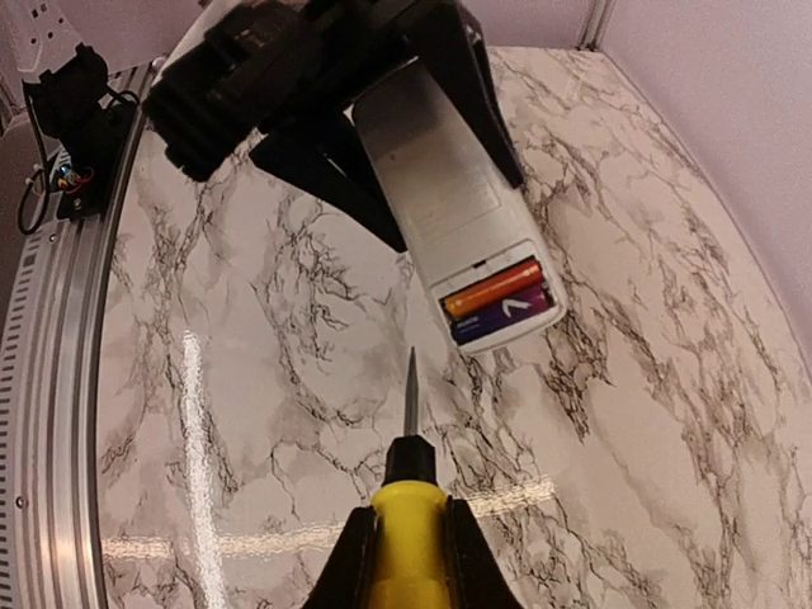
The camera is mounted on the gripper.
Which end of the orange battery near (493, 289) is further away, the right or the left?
left
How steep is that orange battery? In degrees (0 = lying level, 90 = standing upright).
37°
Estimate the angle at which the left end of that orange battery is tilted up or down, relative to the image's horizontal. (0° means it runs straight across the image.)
24° down
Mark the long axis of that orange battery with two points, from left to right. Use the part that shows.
(445, 310) and (540, 267)
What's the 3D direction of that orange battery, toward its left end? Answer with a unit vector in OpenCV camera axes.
(-0.82, 0.39, 0.42)
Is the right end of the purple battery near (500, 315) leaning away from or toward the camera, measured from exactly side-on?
toward
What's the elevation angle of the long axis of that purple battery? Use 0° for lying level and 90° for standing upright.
38°
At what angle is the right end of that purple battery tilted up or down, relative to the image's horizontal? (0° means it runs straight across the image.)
24° up
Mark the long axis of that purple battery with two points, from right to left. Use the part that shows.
(548, 293) and (452, 336)
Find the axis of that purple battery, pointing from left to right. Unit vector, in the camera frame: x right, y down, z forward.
(0.81, -0.40, -0.42)
